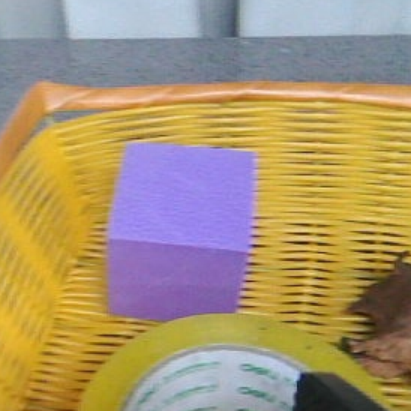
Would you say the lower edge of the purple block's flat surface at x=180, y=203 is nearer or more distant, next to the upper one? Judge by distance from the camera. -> nearer
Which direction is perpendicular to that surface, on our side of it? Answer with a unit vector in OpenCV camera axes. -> [0.08, -0.68, -0.72]
